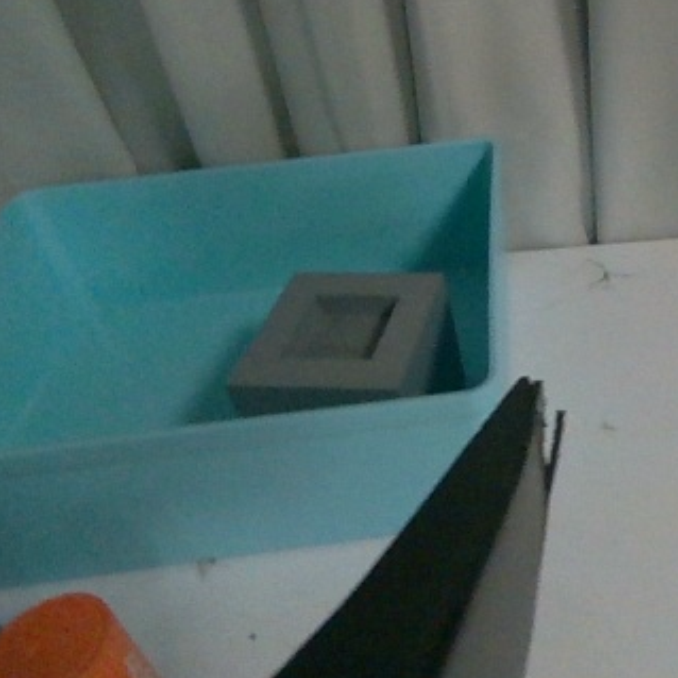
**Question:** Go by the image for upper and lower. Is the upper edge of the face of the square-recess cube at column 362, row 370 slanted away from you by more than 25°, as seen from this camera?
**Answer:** yes

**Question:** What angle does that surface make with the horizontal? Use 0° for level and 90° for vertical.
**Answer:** 0°

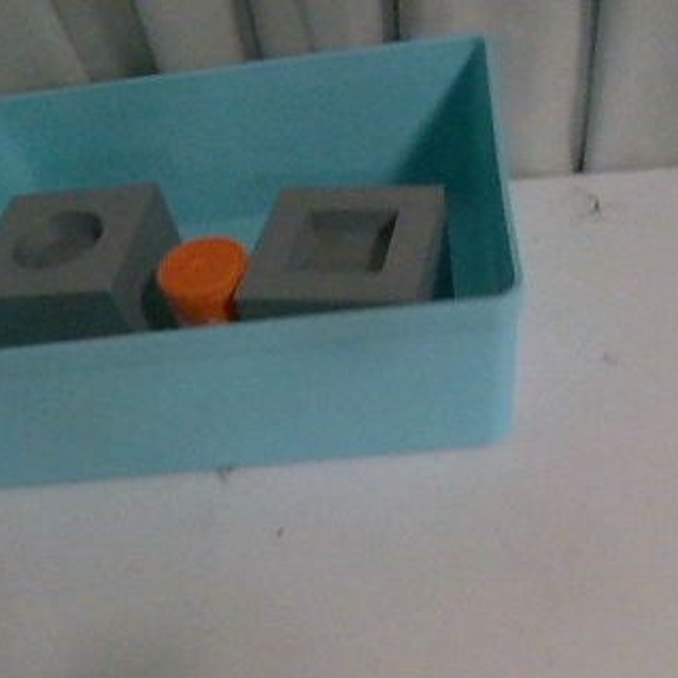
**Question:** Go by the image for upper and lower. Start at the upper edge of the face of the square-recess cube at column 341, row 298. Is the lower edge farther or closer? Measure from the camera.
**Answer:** closer

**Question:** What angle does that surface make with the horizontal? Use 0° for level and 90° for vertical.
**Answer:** 2°

